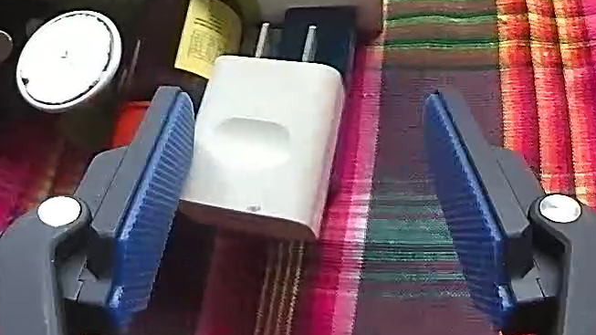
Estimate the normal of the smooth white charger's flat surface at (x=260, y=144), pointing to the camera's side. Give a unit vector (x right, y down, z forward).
[-0.16, -0.34, -0.93]
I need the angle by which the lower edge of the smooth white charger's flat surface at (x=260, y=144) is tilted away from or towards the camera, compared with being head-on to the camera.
towards by 23°
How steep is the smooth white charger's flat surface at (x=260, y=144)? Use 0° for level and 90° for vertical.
2°
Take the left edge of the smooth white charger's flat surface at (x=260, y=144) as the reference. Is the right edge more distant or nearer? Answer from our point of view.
nearer
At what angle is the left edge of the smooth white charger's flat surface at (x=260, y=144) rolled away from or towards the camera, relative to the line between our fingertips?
away by 9°
